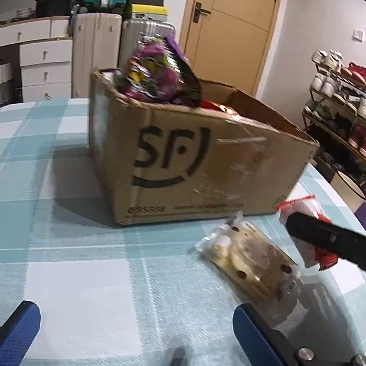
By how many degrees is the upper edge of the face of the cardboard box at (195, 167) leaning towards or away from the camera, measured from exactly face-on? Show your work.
Normal (right, down, forward): (0.34, 0.62, -0.70)
Result: towards the camera by 38°
